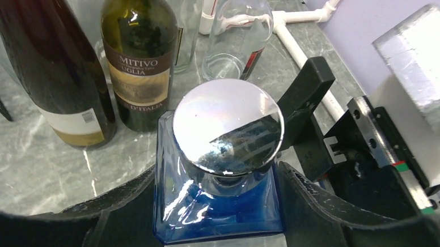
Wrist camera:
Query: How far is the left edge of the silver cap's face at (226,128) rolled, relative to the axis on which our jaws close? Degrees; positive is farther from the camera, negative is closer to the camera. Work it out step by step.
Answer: Normal (right, down, forward): (0.06, -0.50, -0.87)
Line between the fingertips: (1.00, 0.01, -0.08)
Result: -7
